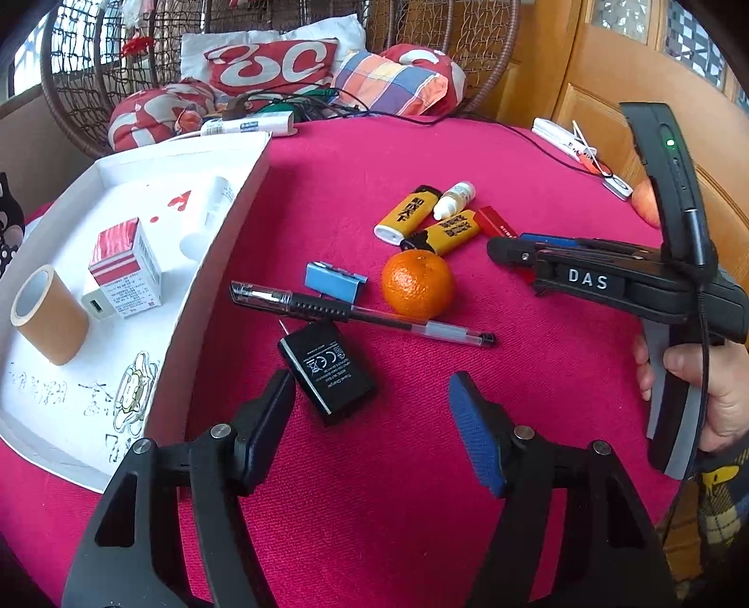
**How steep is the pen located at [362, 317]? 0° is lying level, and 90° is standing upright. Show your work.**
Ends: right [497, 340]; left [228, 291]
Axis, left to right (right, down, forward): [0.97, 0.19, 0.18]
Up: [0.09, -0.60, -0.79]
Result: 10°

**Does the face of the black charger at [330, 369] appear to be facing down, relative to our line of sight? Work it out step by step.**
Normal (right, down, forward): [0.16, -0.59, -0.80]
Result: no

